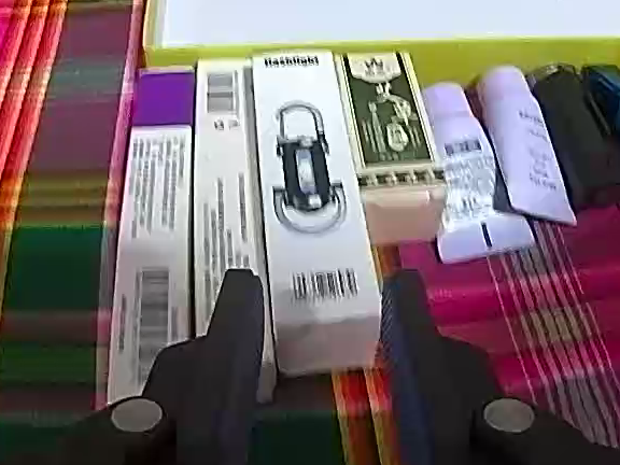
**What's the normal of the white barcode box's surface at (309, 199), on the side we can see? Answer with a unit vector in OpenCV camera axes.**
(0.03, -0.54, -0.84)

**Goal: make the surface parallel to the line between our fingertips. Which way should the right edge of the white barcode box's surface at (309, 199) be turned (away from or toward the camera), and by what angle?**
turn it toward the camera by 2 deg

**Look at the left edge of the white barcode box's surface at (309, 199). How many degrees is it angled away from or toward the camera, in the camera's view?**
toward by 2 deg

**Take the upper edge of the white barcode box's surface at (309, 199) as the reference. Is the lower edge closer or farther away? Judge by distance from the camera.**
closer

